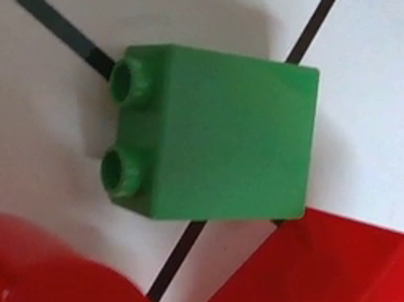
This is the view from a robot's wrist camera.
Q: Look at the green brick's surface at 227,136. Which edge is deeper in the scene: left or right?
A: The right edge.
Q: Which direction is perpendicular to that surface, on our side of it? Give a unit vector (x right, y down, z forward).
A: x=0.58, y=0.13, z=-0.80
